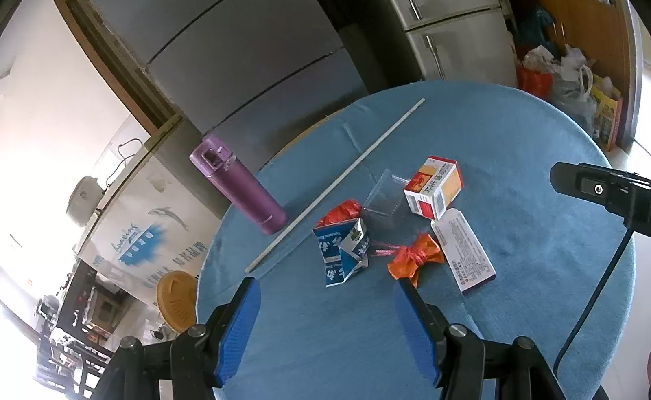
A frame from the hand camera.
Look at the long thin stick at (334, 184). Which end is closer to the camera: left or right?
the left end
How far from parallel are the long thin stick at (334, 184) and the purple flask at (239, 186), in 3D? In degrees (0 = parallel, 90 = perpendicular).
90 deg
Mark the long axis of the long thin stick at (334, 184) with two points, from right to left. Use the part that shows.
(424, 98) and (245, 273)
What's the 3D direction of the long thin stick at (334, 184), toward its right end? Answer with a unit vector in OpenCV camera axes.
(0.70, -0.69, 0.20)
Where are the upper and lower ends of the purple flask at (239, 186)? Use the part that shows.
(199, 142) and (280, 228)
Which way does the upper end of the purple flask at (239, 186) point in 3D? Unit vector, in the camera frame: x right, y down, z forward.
(-0.46, -0.64, -0.61)
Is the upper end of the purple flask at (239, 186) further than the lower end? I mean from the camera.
no
